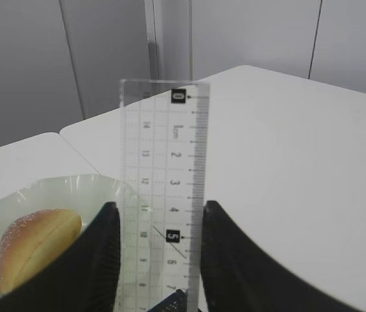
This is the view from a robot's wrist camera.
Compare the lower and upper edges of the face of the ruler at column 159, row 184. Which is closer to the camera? The upper edge.
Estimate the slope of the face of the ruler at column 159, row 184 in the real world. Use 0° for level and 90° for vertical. 68 deg.
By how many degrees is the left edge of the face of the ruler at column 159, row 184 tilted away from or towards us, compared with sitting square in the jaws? Away from us by 7 deg.
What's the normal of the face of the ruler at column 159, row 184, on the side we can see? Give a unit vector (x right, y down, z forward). x=-0.04, y=0.18, z=-0.98
